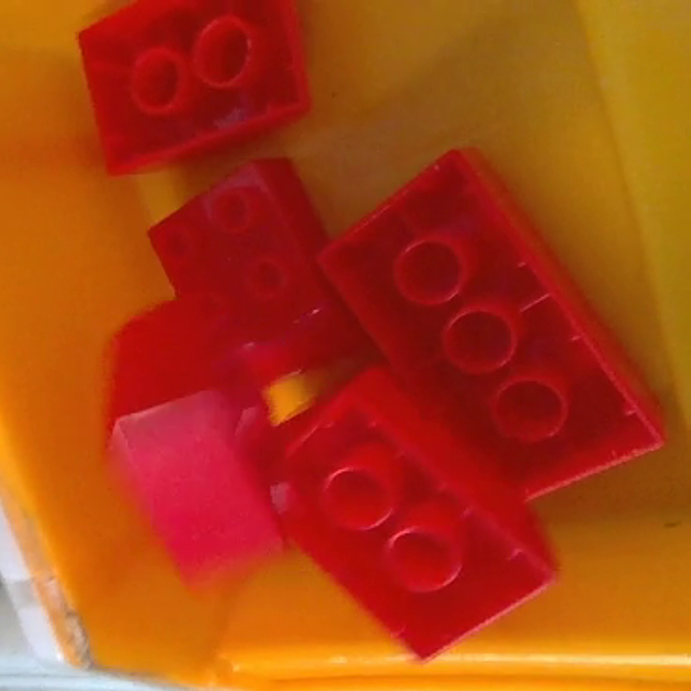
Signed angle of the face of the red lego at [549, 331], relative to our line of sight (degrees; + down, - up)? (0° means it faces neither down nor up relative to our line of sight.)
9

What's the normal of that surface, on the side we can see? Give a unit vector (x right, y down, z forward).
x=-0.28, y=0.17, z=-0.95

